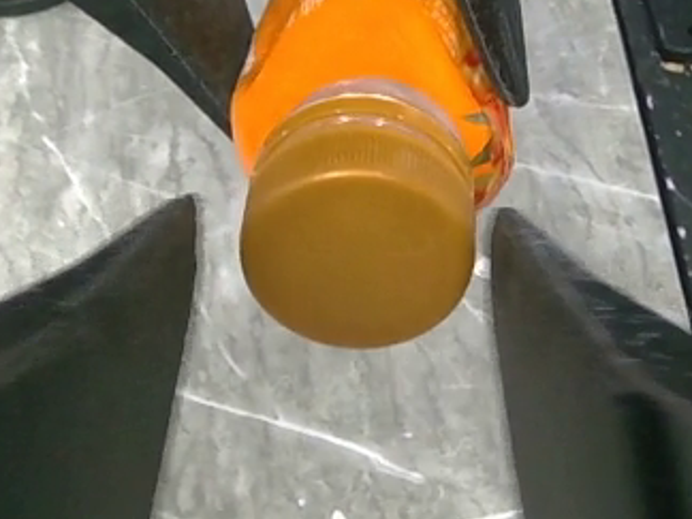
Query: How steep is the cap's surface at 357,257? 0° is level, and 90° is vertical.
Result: 59 degrees
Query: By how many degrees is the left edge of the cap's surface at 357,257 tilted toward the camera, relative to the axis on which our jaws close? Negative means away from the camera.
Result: -1
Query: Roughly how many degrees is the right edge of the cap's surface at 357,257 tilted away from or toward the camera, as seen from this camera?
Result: 4 degrees toward
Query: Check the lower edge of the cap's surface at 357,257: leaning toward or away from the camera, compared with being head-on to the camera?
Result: away
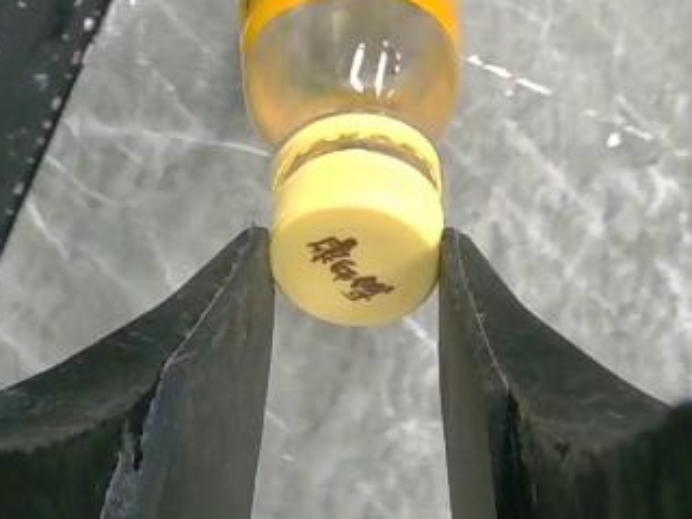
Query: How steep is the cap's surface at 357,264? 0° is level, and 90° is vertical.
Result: 40 degrees
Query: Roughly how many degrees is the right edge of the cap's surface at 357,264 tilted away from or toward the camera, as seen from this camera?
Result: 1 degree toward
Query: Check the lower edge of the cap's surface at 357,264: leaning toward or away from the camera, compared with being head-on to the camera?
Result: away
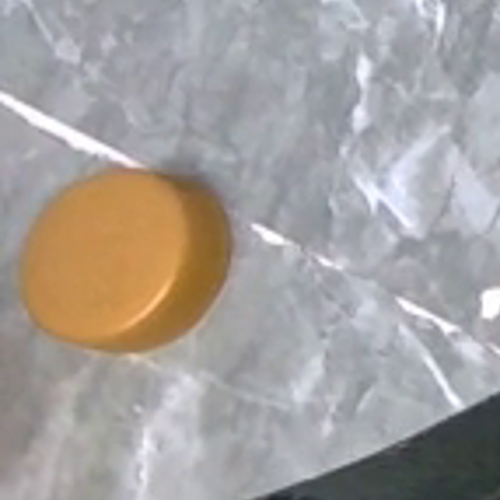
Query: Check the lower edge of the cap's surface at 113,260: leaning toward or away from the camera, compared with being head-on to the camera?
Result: toward
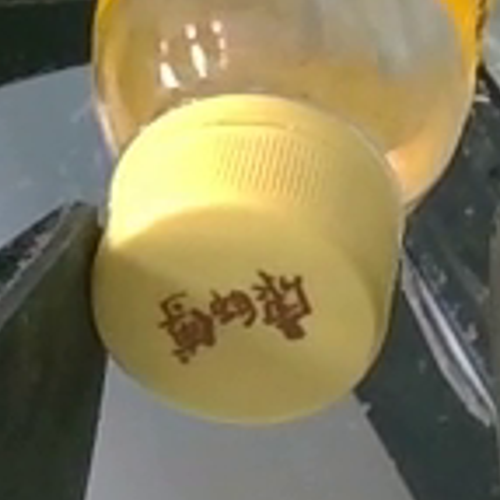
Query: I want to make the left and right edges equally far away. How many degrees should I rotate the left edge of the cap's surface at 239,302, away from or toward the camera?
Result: turn it 14 degrees toward the camera
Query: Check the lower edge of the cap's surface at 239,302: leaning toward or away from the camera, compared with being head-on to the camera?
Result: away
